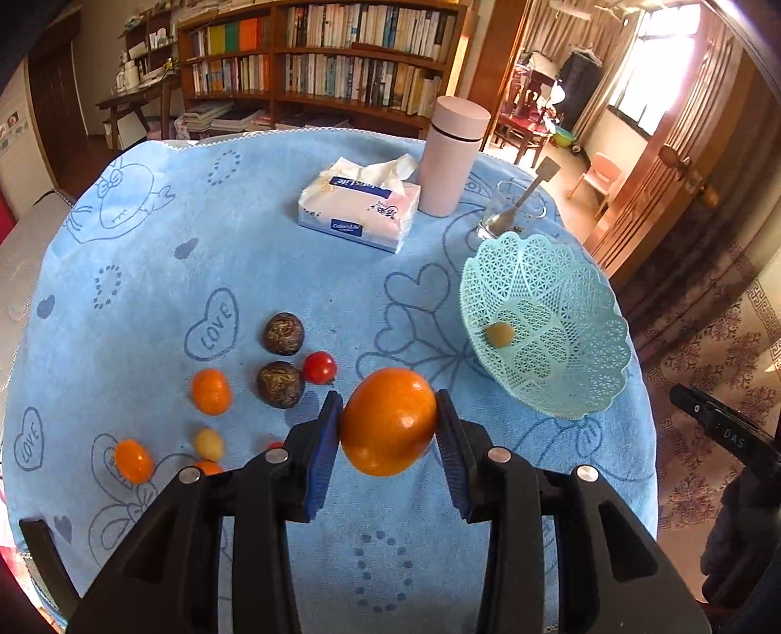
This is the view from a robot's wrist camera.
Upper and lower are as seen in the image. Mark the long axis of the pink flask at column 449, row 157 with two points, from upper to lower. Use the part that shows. column 462, row 98 and column 434, row 216
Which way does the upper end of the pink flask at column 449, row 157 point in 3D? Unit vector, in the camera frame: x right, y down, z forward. x=0.07, y=-0.46, z=-0.89
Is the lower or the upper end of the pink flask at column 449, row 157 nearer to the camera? The upper end.
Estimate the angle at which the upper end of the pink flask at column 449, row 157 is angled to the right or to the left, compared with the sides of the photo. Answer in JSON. {"direction": "right", "degrees": 13}
